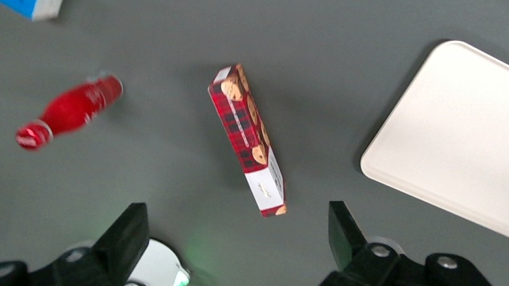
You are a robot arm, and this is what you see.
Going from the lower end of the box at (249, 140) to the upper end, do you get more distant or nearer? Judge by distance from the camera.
Nearer
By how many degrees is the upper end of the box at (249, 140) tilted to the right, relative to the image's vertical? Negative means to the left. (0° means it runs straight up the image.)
-22
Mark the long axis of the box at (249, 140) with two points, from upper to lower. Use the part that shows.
(220, 69) and (279, 215)
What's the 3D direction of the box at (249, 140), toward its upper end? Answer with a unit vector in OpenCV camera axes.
x=-0.34, y=-0.85, z=-0.40
